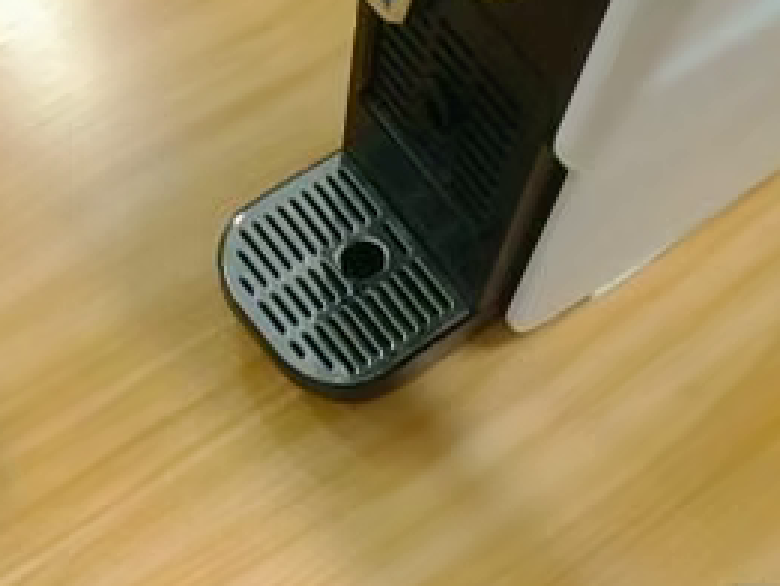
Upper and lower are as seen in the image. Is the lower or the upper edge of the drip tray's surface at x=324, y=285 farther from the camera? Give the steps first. Normal (right, down, forward): (0.11, -0.51, -0.85)
Result: Upper
